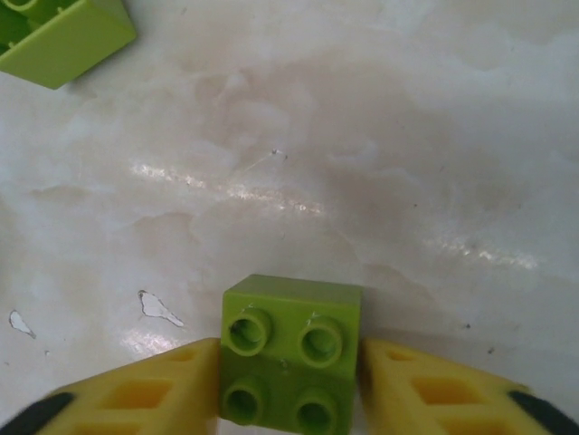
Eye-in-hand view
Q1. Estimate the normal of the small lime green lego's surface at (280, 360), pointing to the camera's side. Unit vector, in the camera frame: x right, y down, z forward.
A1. (-0.19, 0.02, -0.98)

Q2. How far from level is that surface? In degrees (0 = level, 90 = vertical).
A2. 2 degrees

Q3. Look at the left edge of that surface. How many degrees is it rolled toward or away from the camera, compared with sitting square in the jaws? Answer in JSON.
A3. {"direction": "away", "degrees": 11}

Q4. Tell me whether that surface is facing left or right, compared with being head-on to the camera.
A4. left

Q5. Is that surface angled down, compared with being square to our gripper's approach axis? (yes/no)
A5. no

